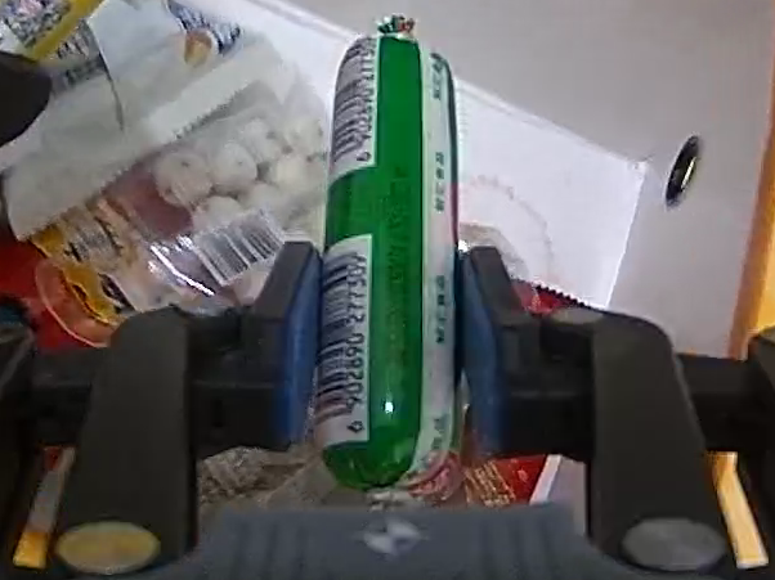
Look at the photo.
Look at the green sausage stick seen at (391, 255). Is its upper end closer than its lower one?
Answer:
No
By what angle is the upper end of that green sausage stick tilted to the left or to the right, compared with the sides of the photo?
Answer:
Right by 4 deg
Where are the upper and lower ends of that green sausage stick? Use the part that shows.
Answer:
(405, 18) and (376, 491)
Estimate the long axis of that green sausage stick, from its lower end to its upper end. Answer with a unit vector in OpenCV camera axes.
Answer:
(0.06, -0.90, 0.44)
